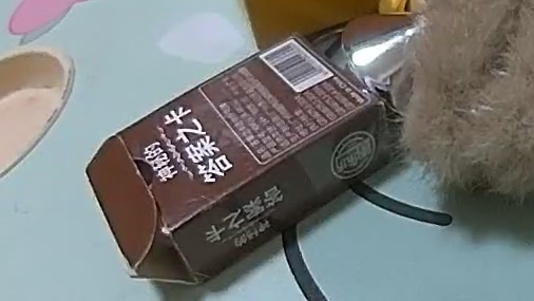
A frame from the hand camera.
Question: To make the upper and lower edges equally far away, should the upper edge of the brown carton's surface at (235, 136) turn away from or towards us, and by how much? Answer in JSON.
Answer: {"turn": "towards", "degrees": 46}

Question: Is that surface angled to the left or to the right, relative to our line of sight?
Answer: left

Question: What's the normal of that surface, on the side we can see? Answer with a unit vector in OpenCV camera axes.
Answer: (-0.24, -0.68, -0.70)

